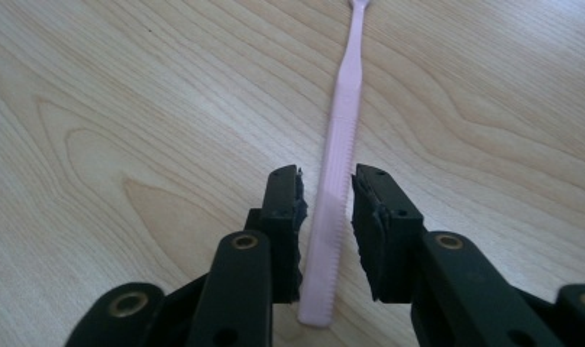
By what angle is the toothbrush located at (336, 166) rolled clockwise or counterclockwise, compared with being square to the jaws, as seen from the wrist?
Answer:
12 deg clockwise.
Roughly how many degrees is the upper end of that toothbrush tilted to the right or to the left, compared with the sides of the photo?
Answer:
8 deg to the right.
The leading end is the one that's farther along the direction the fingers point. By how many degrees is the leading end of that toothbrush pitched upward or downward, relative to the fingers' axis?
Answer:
55 deg upward.
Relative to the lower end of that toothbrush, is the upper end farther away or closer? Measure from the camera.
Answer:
Farther away.
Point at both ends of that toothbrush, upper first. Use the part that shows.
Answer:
(360, 0) and (313, 326)
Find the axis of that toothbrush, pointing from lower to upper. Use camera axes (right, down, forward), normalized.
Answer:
x=0.17, y=-0.94, z=0.30
